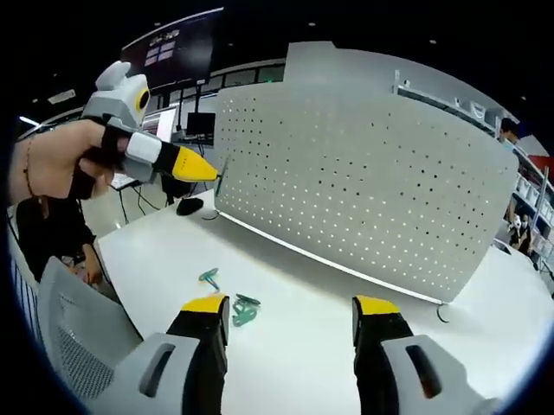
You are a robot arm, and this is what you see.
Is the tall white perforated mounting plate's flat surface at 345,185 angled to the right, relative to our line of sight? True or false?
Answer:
False
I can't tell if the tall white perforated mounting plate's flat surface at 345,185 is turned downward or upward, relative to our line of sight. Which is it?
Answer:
Downward
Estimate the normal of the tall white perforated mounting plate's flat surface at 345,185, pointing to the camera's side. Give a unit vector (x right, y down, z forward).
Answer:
(-0.55, 0.32, -0.77)
